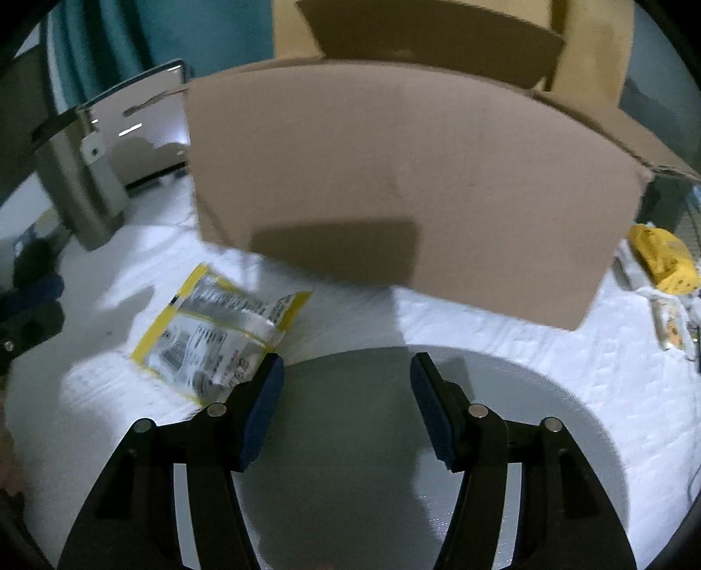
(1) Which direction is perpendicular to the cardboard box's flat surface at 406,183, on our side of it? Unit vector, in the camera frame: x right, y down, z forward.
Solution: [-0.24, 0.62, -0.75]
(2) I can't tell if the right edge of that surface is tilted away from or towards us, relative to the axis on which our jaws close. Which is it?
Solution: Towards.
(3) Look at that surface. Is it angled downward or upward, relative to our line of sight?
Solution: Down.
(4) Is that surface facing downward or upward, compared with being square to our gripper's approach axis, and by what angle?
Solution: 25 degrees down.
